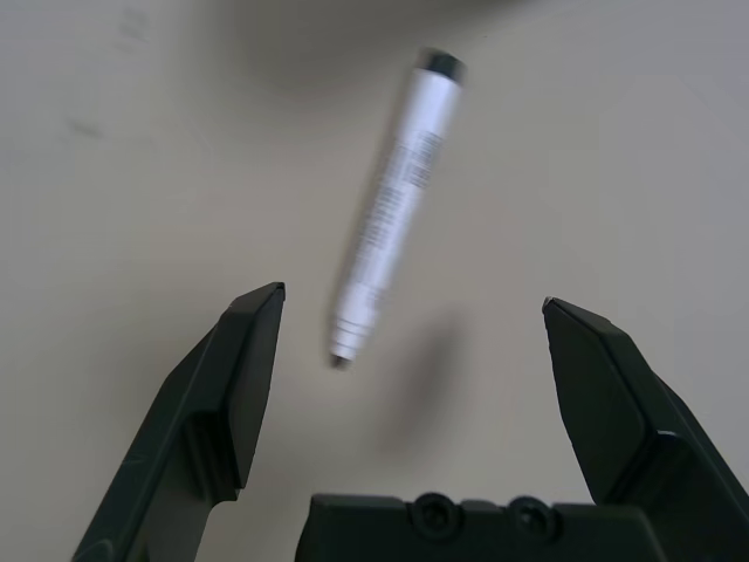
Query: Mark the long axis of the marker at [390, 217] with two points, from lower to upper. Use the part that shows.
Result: [337, 367] and [448, 54]
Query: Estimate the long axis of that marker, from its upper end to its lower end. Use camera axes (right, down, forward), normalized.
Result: x=-0.33, y=0.94, z=0.11
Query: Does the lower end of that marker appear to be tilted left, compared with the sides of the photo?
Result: yes
